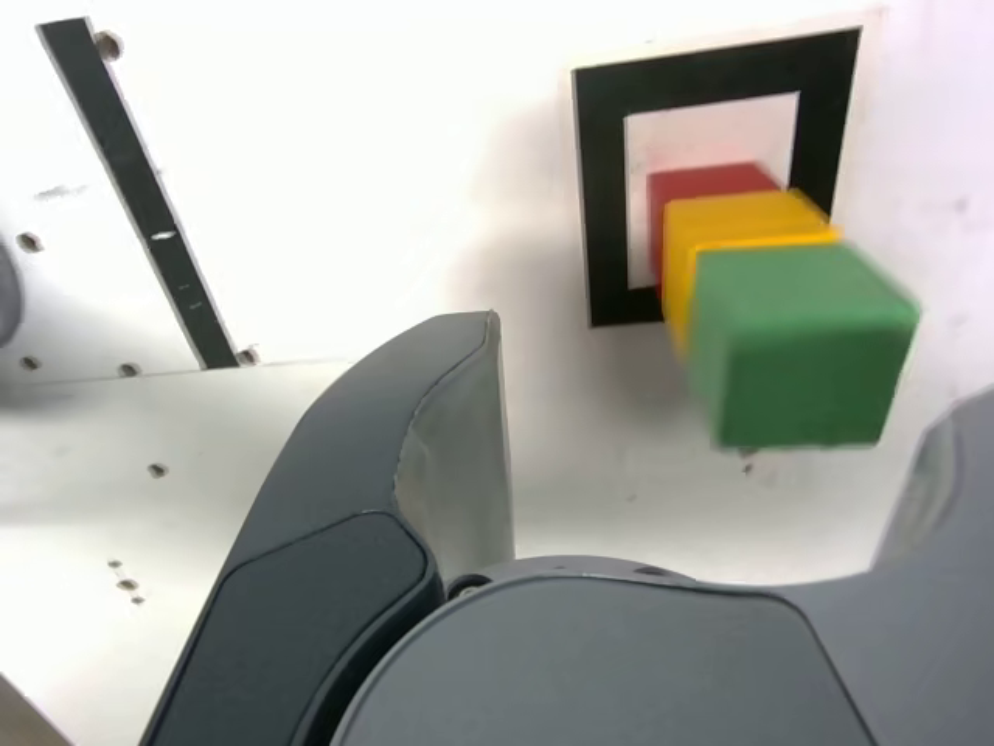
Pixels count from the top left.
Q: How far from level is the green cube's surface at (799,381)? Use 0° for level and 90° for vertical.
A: 4 degrees.
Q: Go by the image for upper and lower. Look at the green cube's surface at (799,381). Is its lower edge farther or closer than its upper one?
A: Farther.
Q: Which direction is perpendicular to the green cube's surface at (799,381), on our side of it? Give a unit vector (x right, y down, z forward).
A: x=-0.12, y=0.55, z=-0.83
